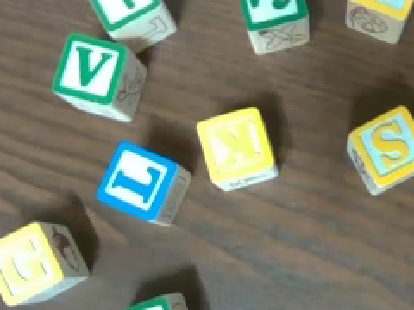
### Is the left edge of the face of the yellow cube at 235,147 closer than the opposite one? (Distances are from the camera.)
No.

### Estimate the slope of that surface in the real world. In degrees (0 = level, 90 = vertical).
1 deg.

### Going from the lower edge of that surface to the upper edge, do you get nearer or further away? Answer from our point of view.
Further away.

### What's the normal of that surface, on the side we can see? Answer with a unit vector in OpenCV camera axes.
[-0.22, -0.18, -0.96]

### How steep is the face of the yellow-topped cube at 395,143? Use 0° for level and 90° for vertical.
1 deg.

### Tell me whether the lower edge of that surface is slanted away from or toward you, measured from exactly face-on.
Toward me.

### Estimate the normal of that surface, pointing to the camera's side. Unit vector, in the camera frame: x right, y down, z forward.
[-0.21, -0.18, -0.96]

